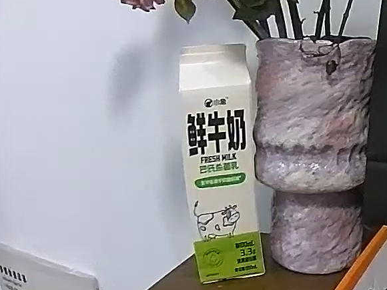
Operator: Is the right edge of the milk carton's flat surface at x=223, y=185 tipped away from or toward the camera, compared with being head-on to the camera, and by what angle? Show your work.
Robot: Normal (right, down, forward): x=0.01, y=0.19, z=-0.98
Result: 4° away
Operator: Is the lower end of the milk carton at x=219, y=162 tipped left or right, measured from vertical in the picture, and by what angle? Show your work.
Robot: Ends: lower x=235, y=279; upper x=213, y=45
Result: 5° right
